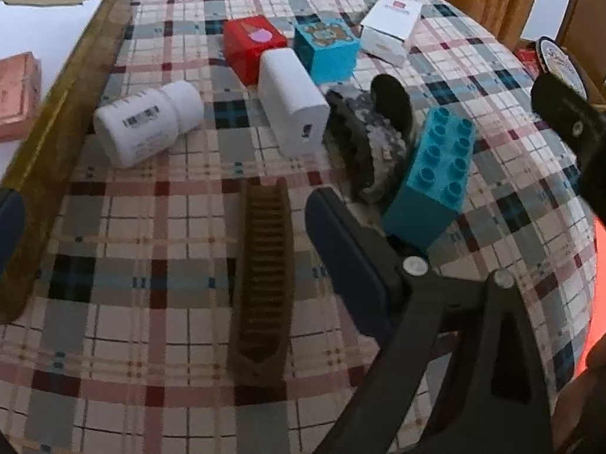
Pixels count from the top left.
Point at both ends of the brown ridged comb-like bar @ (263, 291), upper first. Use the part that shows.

(264, 178) and (255, 401)

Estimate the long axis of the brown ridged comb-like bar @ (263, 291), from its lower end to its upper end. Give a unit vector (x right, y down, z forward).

(-0.09, -0.88, 0.48)

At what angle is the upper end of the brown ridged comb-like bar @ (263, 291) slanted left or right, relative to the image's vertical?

2 degrees right

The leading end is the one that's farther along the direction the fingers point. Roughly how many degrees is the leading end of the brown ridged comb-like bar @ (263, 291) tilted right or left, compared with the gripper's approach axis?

10 degrees right

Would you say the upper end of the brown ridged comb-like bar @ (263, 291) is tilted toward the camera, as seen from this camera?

Nope

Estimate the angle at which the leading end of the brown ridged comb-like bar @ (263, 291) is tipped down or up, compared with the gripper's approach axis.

25 degrees up

